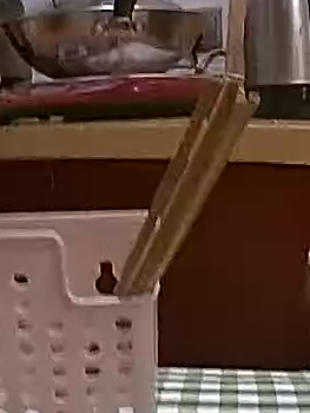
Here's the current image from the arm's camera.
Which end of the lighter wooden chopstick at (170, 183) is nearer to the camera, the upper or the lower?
Upper

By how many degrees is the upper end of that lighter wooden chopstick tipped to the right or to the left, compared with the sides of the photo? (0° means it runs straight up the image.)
25° right

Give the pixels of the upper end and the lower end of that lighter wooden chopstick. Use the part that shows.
(224, 71) and (117, 295)

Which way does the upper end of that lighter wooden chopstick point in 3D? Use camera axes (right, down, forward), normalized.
(0.38, -0.80, -0.46)

